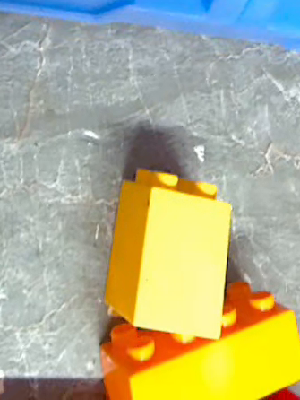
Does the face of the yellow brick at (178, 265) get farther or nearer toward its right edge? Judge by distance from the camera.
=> farther
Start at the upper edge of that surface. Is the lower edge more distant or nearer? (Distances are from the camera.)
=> more distant
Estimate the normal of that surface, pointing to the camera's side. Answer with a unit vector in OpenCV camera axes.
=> (0.38, 0.10, -0.92)
